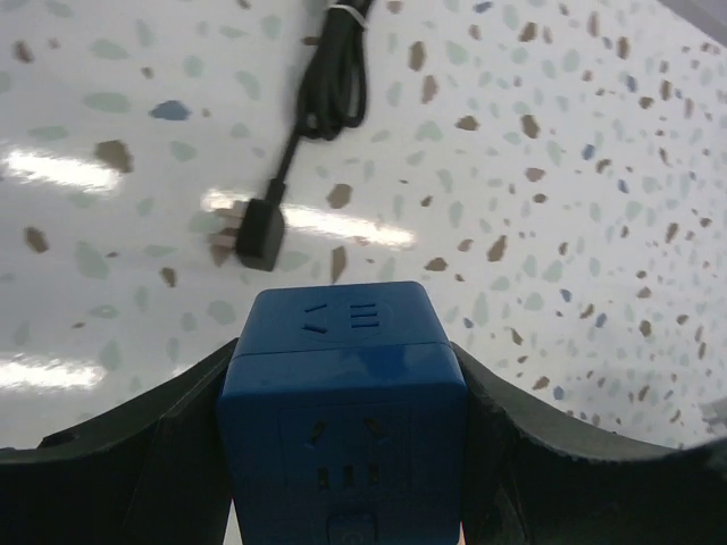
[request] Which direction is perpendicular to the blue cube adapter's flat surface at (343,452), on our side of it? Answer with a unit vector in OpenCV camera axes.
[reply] [0.09, 0.27, -0.96]
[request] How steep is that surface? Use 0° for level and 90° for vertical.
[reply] 21 deg
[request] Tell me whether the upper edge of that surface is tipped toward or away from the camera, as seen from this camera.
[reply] Toward the camera
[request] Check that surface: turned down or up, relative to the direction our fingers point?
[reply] Up
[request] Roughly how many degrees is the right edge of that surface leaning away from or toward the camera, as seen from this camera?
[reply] 4 deg away from the camera
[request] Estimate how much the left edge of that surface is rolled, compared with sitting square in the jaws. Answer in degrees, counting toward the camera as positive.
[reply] 5
